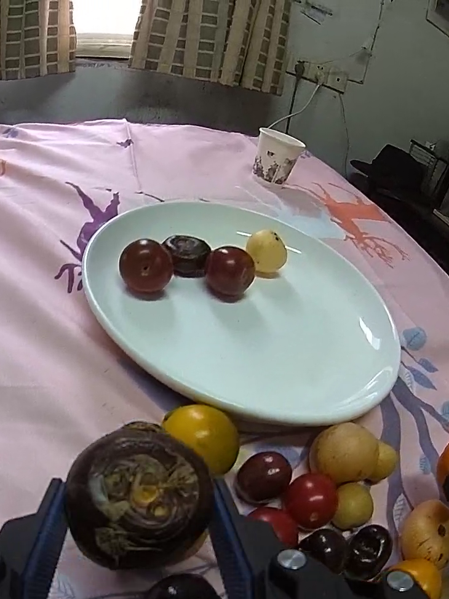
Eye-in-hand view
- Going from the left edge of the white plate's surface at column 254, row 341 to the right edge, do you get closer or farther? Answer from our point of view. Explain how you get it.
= Normal (right, down, forward): [0.26, -0.77, -0.59]
Result: Farther.
